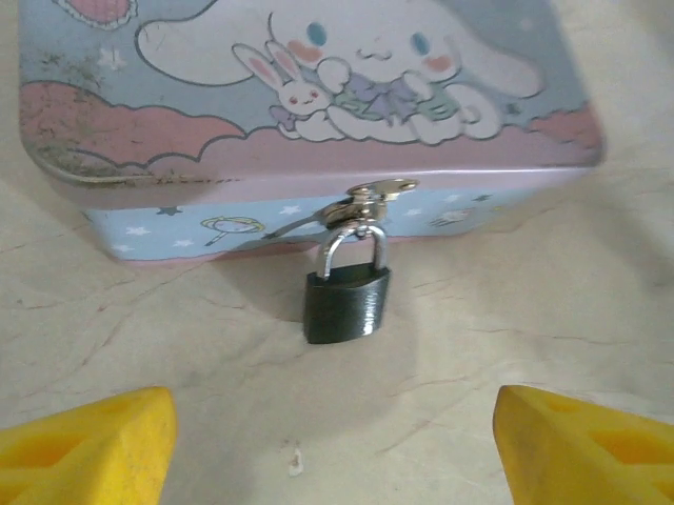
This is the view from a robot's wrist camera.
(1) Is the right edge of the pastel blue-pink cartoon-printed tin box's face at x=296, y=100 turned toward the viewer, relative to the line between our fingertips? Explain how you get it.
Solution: Normal (right, down, forward): [0.30, -0.27, -0.91]
Line between the fingertips: [1.00, 0.00, -0.01]
Result: No.
